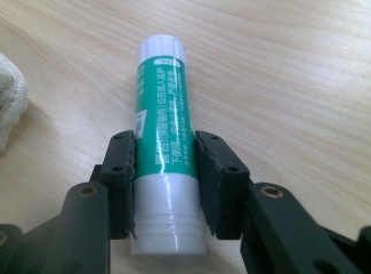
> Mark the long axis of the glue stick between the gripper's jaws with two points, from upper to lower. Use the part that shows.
[158, 34] and [168, 254]
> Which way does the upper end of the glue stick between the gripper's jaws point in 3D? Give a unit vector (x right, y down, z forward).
x=-0.08, y=-0.90, z=0.42
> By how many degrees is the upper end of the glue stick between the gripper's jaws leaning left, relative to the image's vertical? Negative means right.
3
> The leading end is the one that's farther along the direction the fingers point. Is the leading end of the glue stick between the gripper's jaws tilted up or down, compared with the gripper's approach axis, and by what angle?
Up by 47°.
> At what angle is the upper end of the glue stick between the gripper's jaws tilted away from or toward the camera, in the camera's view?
Away by 28°.
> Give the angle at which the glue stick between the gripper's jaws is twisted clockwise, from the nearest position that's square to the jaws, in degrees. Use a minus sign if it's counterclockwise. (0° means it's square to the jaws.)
-1
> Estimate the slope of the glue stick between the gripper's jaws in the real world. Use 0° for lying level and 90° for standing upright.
2°.
